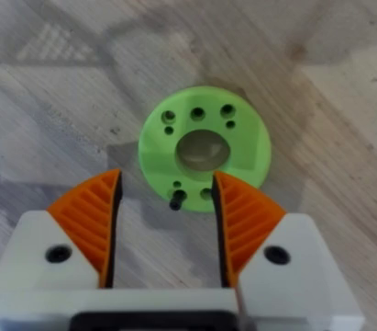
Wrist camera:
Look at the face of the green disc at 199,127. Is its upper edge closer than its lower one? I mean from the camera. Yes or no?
Yes.

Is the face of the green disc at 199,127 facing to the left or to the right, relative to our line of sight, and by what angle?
To the left by 2 degrees.

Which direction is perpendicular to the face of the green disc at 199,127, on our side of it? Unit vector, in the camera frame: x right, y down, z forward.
x=-0.06, y=0.38, z=-0.92

